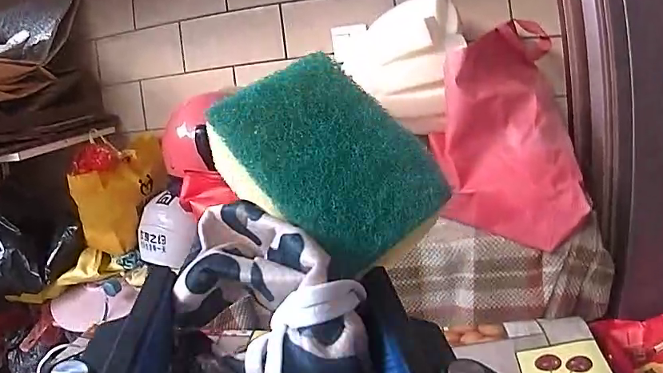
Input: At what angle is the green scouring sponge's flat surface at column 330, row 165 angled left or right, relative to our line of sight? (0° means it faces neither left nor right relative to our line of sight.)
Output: 4 deg right.
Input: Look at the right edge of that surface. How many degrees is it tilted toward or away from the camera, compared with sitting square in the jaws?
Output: 3 deg toward the camera.
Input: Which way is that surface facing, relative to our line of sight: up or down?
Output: Up.
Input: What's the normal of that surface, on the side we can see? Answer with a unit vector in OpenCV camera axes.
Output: (0.07, -0.48, -0.88)
